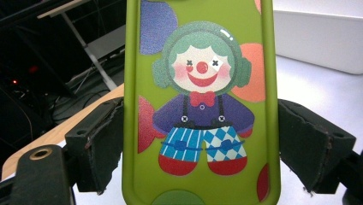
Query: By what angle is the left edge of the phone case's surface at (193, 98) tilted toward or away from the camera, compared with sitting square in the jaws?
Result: 1° away
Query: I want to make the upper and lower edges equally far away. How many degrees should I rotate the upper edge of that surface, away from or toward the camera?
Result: Turn it 6° toward the camera
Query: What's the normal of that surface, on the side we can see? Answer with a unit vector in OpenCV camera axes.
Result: x=-0.02, y=-0.08, z=-1.00
